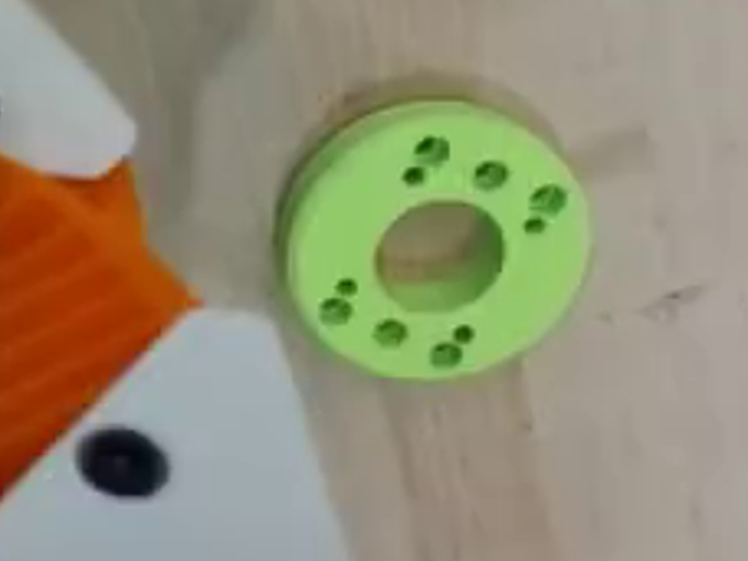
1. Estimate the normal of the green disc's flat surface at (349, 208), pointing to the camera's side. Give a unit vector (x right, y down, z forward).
[0.25, 0.45, -0.86]
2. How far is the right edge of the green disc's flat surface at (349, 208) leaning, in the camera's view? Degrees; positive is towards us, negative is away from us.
-15
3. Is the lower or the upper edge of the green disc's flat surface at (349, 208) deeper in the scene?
Lower.
